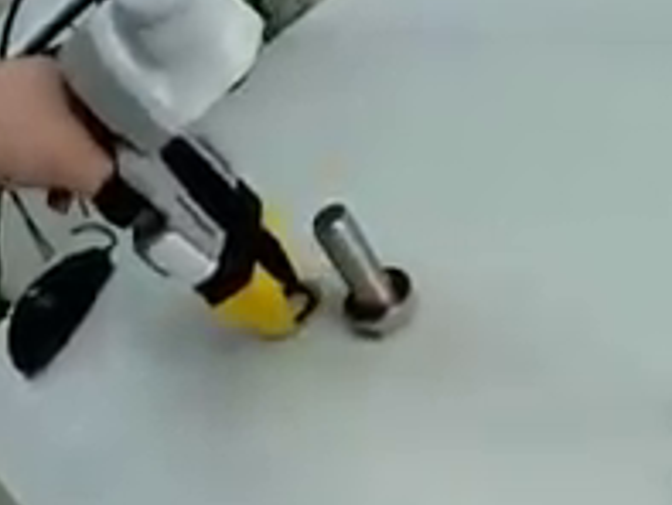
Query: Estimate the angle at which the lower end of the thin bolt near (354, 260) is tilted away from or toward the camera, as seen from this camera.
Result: away by 32°
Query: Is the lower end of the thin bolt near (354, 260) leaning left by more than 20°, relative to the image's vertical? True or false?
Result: false
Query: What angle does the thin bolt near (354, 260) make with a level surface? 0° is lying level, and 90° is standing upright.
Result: 87°
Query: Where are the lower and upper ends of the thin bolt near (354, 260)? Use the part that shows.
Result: (385, 311) and (324, 208)
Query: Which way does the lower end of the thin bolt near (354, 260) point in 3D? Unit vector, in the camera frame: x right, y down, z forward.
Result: x=0.45, y=0.73, z=0.51
